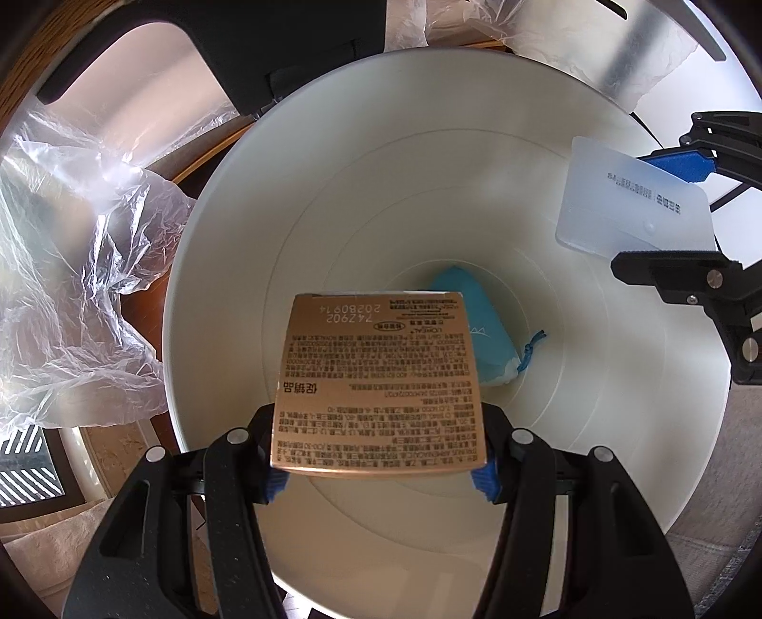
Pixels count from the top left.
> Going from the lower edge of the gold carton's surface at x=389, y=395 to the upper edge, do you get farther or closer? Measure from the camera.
Farther
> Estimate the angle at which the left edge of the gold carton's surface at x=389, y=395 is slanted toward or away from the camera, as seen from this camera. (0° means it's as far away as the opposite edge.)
2° toward
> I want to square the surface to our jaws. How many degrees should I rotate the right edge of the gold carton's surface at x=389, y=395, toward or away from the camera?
Turn it 1° away from the camera
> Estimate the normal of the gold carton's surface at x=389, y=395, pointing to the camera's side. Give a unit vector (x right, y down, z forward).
(0.00, -0.51, -0.86)
